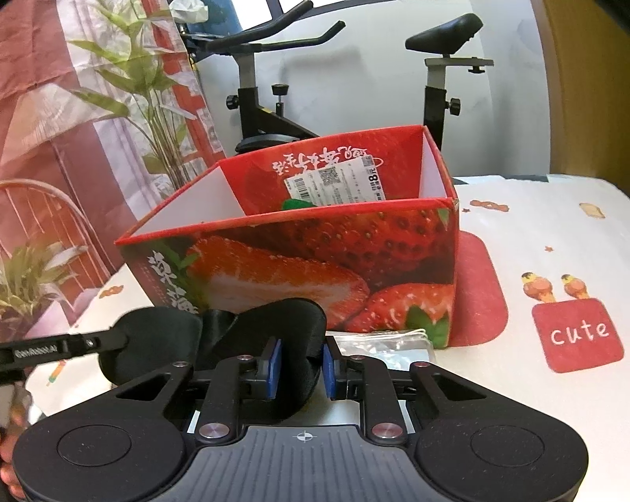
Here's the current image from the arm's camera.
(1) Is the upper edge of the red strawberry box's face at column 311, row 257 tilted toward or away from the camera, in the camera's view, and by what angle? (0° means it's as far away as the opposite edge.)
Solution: toward the camera by 37 deg
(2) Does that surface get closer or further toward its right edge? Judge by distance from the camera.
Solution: closer
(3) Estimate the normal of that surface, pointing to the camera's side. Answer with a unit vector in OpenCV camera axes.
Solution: (-0.26, 0.57, -0.78)
